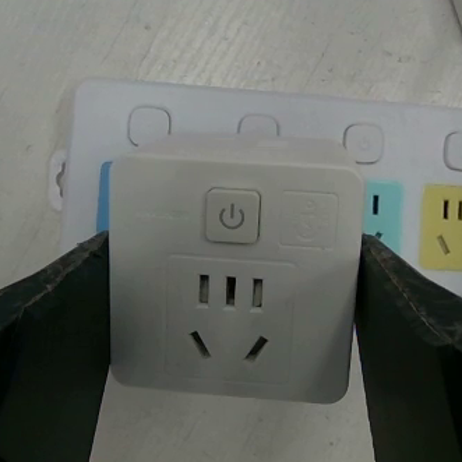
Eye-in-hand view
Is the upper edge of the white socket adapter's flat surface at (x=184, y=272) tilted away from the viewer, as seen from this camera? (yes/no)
no
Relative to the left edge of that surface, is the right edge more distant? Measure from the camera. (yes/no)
no
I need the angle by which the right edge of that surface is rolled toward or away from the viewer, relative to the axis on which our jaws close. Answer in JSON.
{"direction": "toward", "degrees": 3}
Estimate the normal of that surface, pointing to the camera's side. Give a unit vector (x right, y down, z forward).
[-0.12, 0.15, -0.98]
